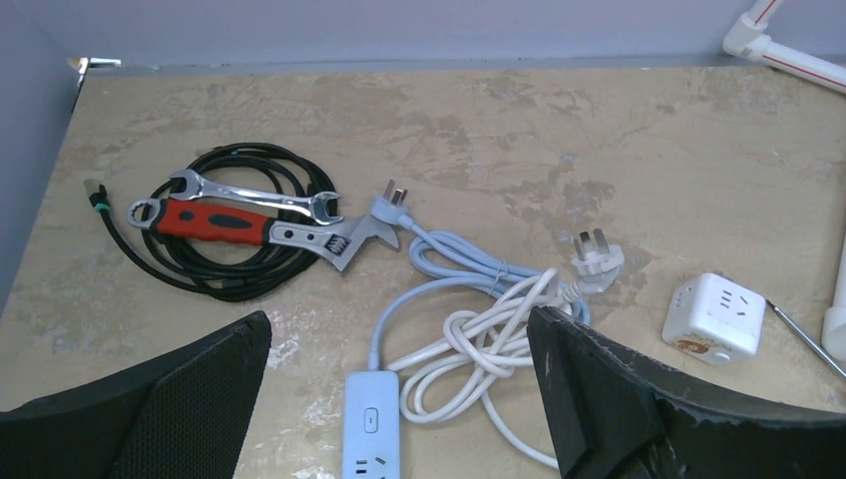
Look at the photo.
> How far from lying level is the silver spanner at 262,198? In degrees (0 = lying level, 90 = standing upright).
4 deg.
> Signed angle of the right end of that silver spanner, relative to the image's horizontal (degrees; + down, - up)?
10
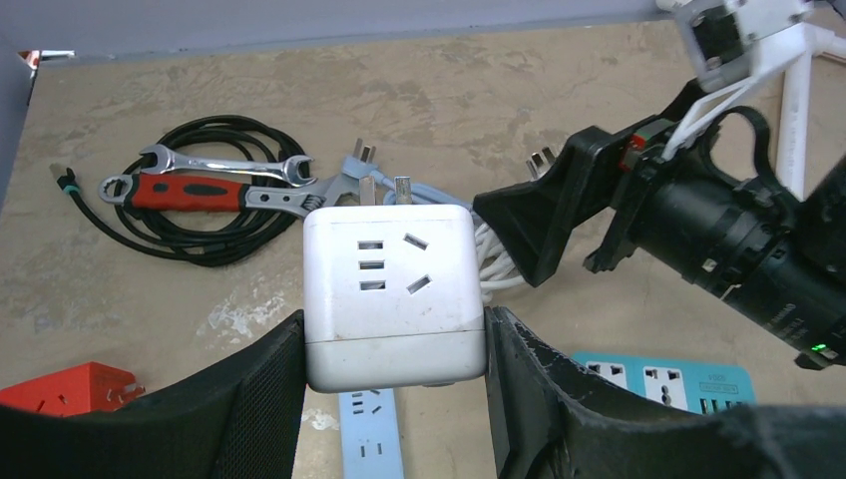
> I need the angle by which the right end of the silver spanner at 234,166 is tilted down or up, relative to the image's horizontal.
Down by 5 deg.
